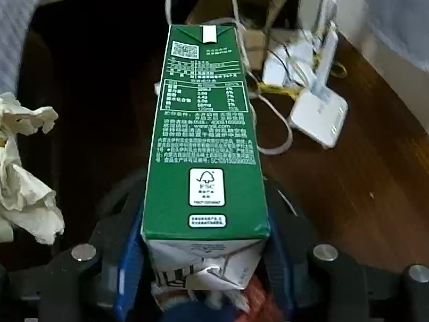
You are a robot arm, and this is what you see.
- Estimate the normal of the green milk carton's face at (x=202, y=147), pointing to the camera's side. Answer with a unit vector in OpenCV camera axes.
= (0.06, -0.64, -0.76)
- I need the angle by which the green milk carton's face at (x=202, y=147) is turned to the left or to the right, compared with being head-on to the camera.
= to the right by 2 degrees
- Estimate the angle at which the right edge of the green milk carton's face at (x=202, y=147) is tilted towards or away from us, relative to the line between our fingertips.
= away from us by 1 degree
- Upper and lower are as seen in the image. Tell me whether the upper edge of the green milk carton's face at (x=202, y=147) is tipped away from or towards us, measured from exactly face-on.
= away from us
